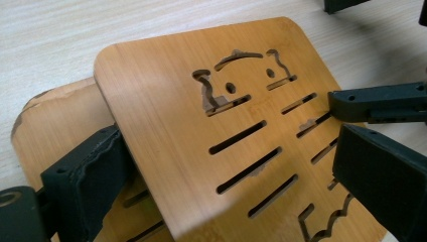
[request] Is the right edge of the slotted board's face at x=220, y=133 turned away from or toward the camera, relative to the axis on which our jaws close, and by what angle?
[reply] 23 deg away from the camera
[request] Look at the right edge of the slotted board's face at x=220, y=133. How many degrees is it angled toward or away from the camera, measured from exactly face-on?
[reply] 26 deg away from the camera
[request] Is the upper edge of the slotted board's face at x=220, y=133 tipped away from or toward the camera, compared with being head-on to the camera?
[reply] away from the camera
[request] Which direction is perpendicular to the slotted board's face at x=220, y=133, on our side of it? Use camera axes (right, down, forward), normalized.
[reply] x=0.40, y=-0.32, z=-0.86
